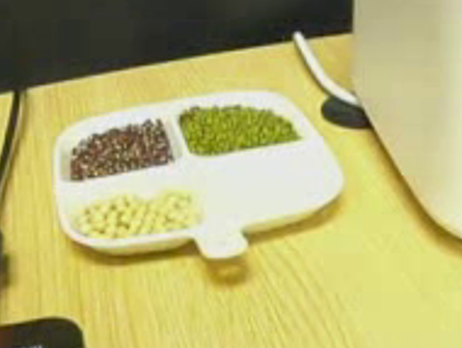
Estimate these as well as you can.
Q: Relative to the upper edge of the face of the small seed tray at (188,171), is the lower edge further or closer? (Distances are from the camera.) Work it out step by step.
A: Normal (right, down, forward): (-0.14, -0.82, -0.55)
Result: closer
